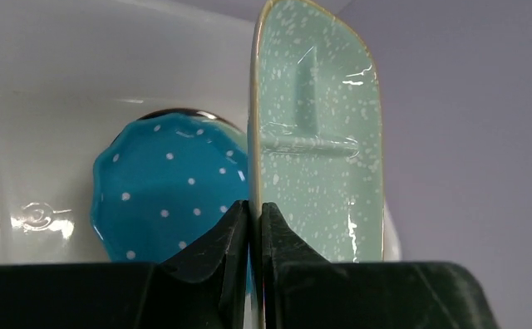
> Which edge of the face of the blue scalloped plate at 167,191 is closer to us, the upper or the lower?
The lower edge.
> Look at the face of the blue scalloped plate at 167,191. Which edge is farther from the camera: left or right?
The right edge.
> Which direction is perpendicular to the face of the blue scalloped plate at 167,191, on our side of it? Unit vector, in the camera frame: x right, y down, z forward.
[0.64, -0.34, -0.69]
